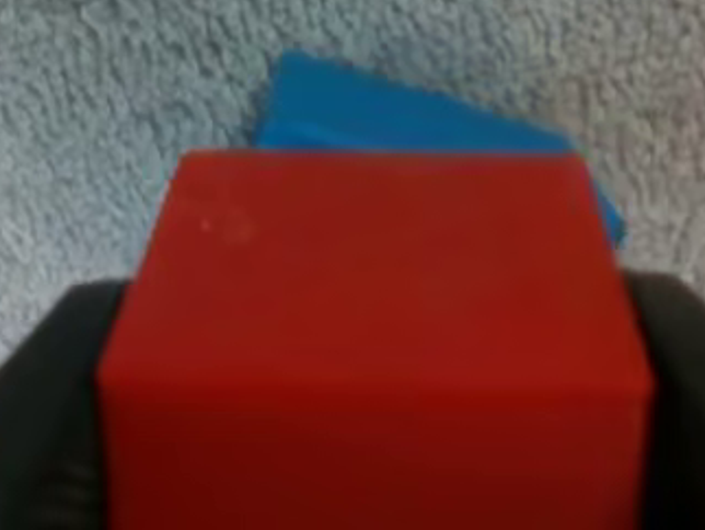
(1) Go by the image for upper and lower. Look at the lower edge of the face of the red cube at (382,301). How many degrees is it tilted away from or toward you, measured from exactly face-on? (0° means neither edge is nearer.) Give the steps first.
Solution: Normal (right, down, forward): (0.00, -0.86, -0.51)
Result: 58 deg toward
